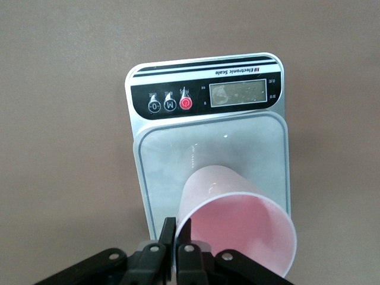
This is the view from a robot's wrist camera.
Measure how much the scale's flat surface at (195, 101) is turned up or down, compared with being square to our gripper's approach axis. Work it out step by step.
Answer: Normal (right, down, forward): (0.06, 0.21, -0.98)
Fingers: (0.01, -0.08, 1.00)
Result: 8 degrees down
